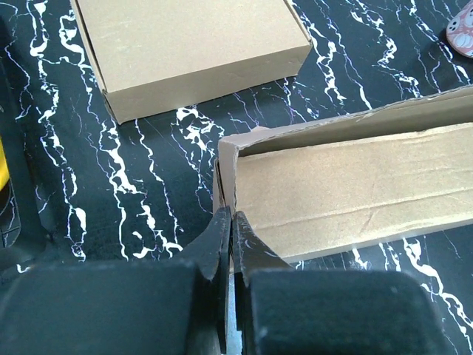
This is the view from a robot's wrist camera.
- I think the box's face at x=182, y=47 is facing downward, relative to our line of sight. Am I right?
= No.
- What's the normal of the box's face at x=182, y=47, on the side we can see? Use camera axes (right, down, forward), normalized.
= [0.13, -0.34, -0.93]
